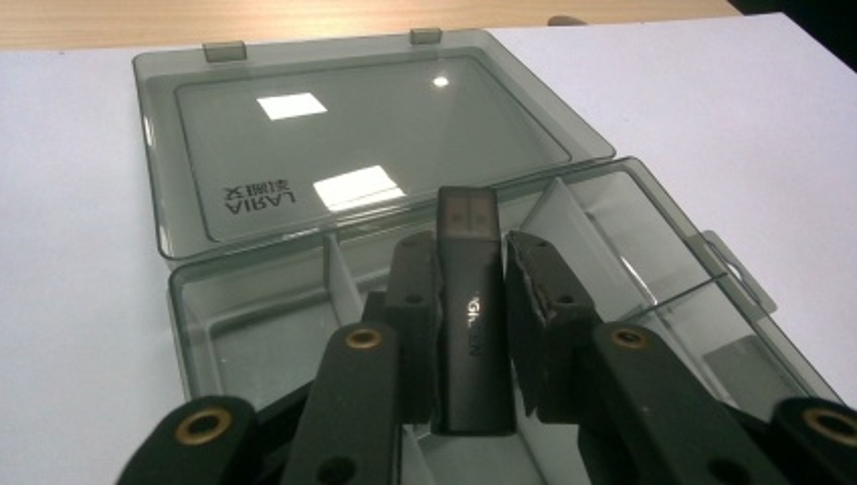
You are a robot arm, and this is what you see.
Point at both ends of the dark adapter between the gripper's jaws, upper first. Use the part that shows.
(468,188) and (478,435)
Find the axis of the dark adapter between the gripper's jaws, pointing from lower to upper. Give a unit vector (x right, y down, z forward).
(0.03, -0.79, 0.61)
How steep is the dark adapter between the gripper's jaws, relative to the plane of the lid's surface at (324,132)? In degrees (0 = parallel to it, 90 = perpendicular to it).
5°
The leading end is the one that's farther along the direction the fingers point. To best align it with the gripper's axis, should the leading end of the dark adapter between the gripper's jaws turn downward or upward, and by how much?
Turn it down by 35°
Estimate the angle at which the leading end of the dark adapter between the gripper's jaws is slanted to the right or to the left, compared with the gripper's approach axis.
Right by 2°
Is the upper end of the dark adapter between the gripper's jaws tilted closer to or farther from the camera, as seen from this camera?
Farther
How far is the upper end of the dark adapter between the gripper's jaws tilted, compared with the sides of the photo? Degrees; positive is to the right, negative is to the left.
-2
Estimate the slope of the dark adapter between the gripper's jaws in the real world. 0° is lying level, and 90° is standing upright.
5°
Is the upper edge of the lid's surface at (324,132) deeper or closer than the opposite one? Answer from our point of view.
Deeper
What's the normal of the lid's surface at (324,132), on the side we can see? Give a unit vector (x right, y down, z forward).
(0.21, -0.51, -0.83)
